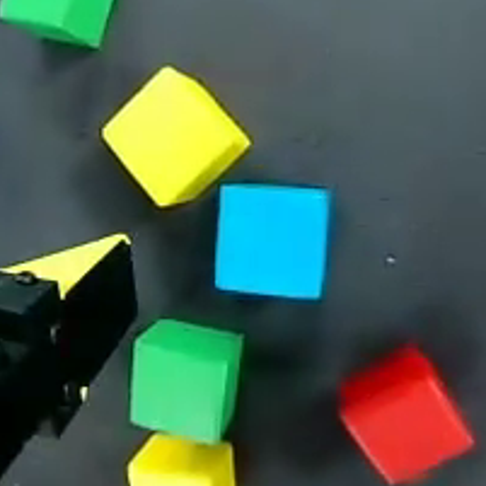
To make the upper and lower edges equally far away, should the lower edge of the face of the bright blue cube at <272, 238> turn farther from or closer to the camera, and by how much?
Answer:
turn it 6° closer to the camera
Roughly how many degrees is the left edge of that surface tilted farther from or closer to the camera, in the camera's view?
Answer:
8° farther
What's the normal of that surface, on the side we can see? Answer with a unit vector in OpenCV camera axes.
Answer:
x=-0.20, y=0.11, z=-0.97
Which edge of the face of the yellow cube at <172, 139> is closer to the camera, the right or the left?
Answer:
right
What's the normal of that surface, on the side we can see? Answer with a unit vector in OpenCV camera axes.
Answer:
x=-0.20, y=0.13, z=-0.97
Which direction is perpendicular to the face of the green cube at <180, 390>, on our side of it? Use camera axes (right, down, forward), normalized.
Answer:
x=-0.20, y=0.10, z=-0.97
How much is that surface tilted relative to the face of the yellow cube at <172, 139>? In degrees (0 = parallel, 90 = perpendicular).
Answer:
1°
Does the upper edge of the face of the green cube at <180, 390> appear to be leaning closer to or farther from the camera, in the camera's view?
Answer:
closer
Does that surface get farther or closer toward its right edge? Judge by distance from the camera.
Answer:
closer
